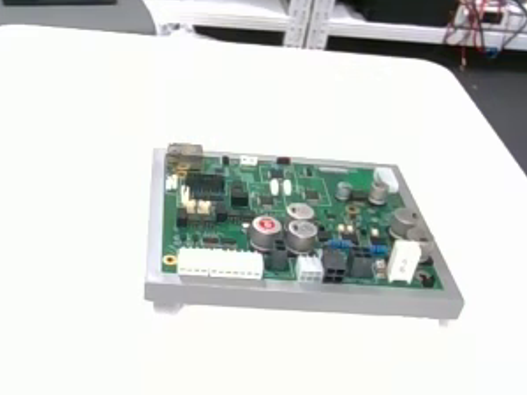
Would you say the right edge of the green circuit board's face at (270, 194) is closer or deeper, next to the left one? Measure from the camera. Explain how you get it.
Normal (right, down, forward): x=0.16, y=-0.84, z=-0.52
Result: deeper

